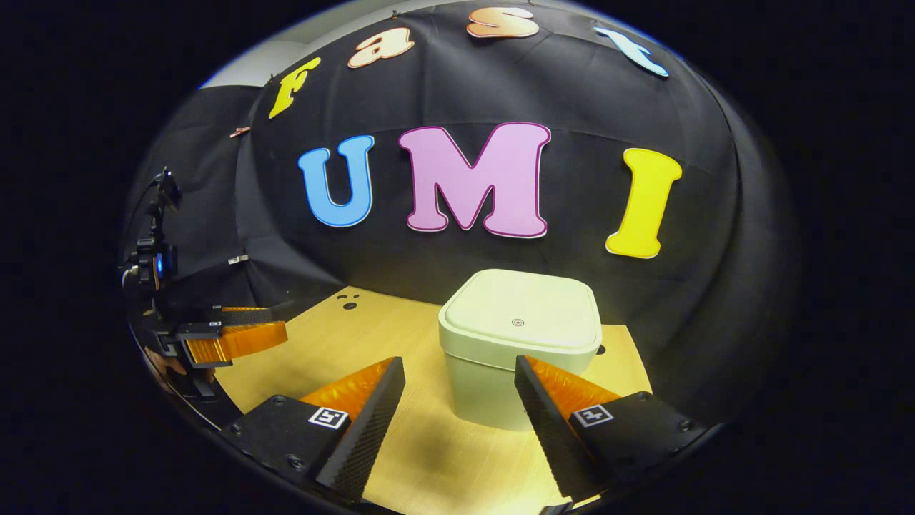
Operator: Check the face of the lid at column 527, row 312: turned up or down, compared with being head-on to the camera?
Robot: Up
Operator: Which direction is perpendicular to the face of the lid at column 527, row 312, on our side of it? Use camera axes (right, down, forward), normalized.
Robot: [-0.02, -0.94, -0.35]
